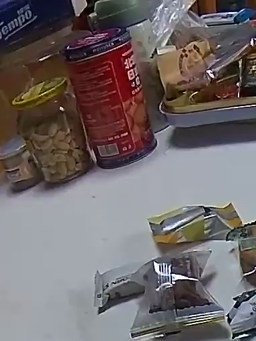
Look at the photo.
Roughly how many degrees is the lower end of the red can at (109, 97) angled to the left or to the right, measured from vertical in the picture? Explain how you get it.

Ends: lower (127, 163); upper (94, 33)
Result: Right by 15 degrees.

